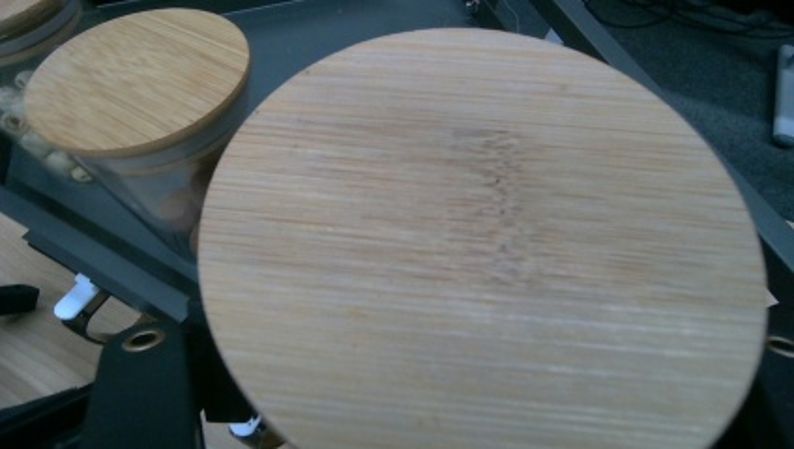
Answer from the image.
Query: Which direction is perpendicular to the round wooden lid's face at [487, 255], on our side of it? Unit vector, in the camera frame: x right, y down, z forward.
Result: [-0.02, -0.36, -0.93]
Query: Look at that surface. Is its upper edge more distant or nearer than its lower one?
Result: More distant.
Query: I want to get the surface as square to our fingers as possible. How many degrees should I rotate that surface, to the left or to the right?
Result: Turn it to the right by 2 degrees.
